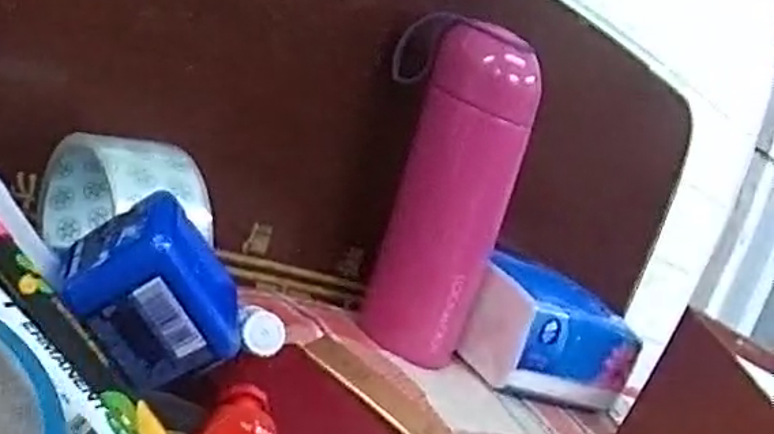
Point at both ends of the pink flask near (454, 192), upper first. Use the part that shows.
(499, 26) and (398, 356)

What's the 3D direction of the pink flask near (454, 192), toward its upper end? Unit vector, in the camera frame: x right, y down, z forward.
(0.34, -0.91, -0.23)

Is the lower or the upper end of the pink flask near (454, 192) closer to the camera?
Upper

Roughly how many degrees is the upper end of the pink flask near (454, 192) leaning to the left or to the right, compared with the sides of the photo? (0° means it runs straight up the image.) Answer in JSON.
{"direction": "right", "degrees": 17}

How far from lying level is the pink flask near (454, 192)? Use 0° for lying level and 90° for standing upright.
84 deg

